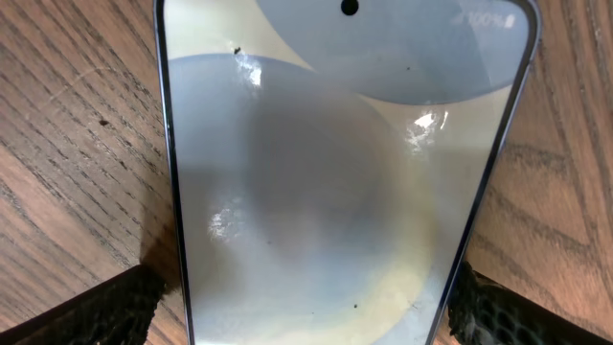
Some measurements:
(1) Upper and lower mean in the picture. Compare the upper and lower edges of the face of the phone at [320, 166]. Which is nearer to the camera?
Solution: The upper edge
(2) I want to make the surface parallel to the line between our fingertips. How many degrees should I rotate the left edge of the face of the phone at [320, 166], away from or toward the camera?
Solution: Turn it away from the camera by 1°
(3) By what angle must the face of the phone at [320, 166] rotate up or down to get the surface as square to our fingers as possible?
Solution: Turn it down by 4°
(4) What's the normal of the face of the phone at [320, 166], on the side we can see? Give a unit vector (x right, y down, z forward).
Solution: x=0.01, y=0.37, z=-0.93
